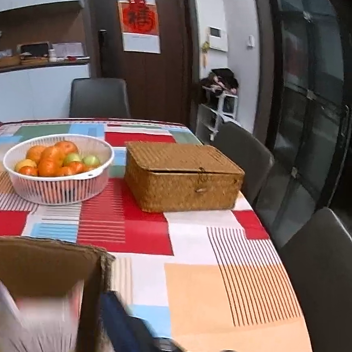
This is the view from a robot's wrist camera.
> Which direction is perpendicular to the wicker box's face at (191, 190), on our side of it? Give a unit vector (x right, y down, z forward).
(0.40, 0.43, -0.81)
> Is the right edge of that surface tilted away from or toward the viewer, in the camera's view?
away
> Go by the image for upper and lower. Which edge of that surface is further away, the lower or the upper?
lower
